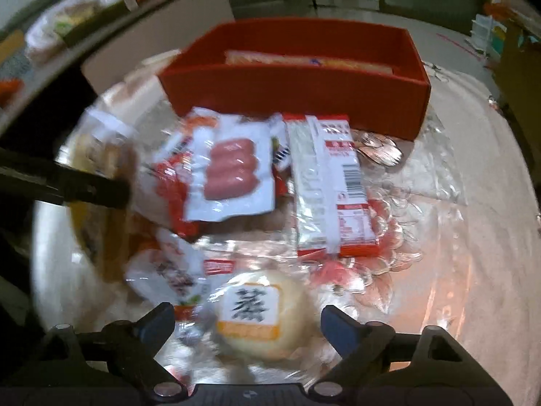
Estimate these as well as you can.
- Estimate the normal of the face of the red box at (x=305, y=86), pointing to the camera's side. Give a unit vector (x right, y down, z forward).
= [-0.29, 0.79, -0.54]
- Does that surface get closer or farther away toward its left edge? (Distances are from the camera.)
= farther away
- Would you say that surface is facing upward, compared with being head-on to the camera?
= no
